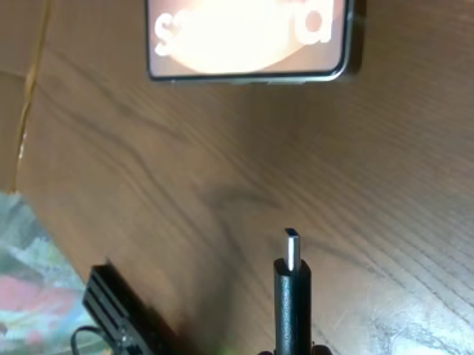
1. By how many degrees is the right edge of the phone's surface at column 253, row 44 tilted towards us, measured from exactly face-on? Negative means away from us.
41
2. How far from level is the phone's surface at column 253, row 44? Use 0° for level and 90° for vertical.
11°
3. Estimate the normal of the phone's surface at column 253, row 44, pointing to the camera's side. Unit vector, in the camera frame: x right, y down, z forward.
[-0.68, 0.10, -0.73]
